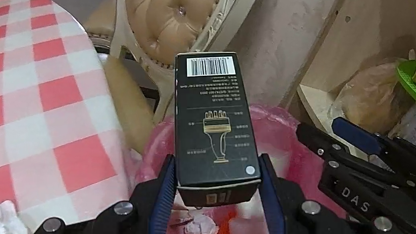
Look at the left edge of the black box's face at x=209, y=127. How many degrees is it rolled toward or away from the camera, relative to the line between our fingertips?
4 deg toward.
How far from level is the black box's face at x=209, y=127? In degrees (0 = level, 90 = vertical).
19 deg.
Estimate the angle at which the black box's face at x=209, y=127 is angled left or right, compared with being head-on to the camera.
4 deg right.
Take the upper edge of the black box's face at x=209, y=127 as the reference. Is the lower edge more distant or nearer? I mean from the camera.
Nearer.
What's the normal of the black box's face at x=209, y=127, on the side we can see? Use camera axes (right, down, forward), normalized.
(0.05, -0.50, -0.86)
